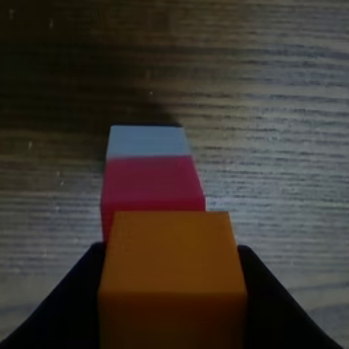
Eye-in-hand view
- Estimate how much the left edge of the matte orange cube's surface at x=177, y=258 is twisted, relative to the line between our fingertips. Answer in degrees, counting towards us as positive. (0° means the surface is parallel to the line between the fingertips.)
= 0
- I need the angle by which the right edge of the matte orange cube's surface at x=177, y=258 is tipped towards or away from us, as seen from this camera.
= 3 degrees away from us
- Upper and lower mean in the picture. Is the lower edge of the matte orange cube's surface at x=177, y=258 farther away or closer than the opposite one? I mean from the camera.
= closer
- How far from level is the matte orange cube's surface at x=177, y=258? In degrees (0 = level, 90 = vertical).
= 80 degrees
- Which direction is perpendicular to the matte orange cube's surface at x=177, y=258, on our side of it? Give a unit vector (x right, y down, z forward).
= x=0.03, y=-0.83, z=-0.56
